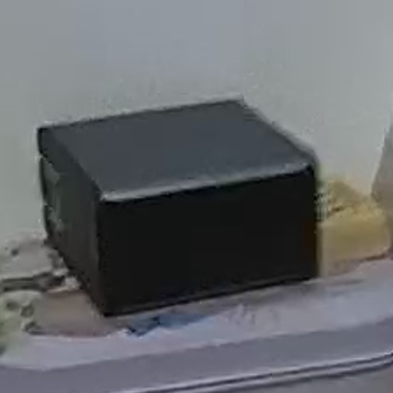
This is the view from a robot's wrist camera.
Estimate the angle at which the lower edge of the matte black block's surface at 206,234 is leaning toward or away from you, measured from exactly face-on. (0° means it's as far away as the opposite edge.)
19 degrees away.
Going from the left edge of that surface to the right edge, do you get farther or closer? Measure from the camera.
Farther.
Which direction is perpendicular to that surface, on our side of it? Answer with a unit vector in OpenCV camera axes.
(0.28, 0.28, -0.92)
